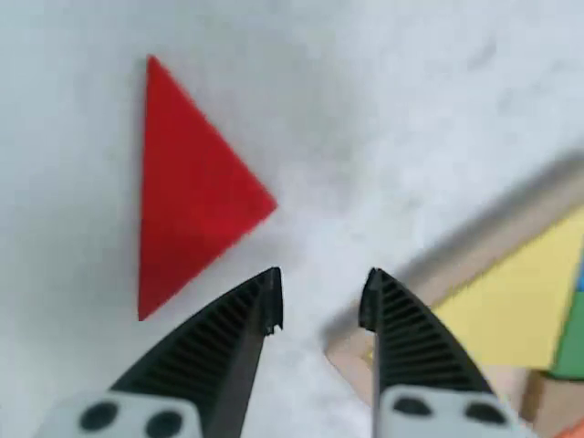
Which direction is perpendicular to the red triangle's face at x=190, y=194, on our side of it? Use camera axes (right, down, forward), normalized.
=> (-0.08, 0.21, -0.97)
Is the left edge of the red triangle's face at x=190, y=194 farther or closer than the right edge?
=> farther
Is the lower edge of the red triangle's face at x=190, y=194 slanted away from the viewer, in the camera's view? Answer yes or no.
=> yes
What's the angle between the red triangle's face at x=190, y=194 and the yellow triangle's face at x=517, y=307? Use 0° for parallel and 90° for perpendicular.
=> 2 degrees
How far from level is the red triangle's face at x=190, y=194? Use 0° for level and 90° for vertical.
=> 2 degrees
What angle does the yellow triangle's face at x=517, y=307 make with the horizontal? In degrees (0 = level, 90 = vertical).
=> 2 degrees
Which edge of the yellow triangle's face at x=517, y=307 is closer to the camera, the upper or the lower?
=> the upper edge
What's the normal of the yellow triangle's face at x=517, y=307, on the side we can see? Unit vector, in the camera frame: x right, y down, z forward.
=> (-0.05, 0.20, -0.98)
